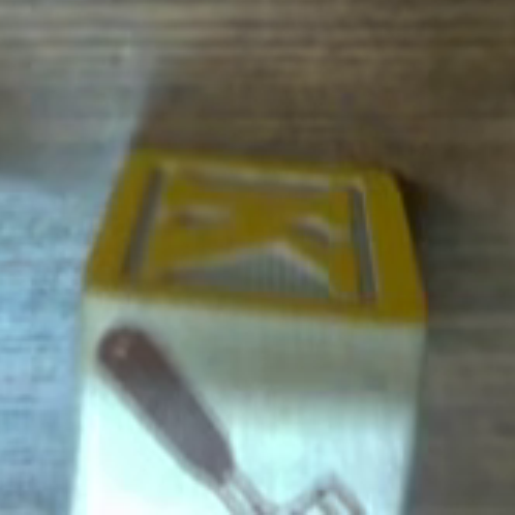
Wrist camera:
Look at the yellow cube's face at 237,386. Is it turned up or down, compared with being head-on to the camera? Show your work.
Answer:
Normal (right, down, forward): [-0.04, 0.50, -0.86]
Result: down
